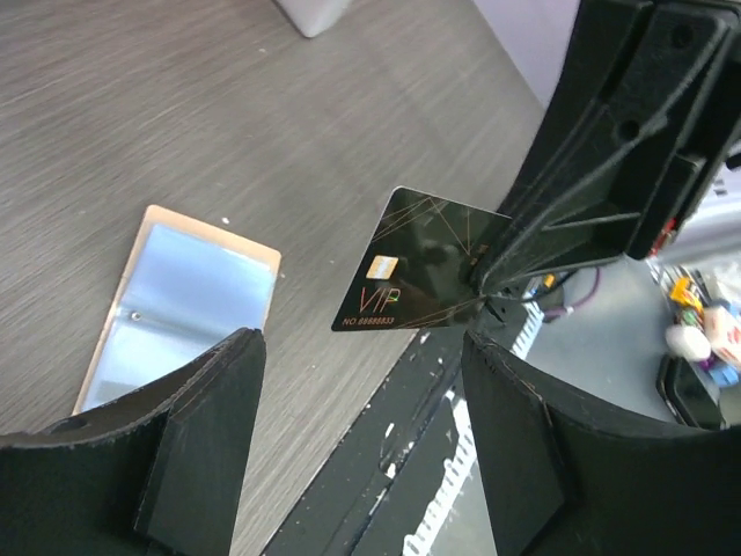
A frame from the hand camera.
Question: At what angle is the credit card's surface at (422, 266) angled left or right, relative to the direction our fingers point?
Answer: right by 35°

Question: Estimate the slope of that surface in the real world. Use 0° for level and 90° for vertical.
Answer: 46°

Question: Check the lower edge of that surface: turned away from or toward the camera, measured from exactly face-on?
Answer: away

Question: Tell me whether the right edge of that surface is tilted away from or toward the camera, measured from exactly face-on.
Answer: away

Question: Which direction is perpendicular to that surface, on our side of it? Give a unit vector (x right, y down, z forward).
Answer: [0.57, 0.53, -0.63]

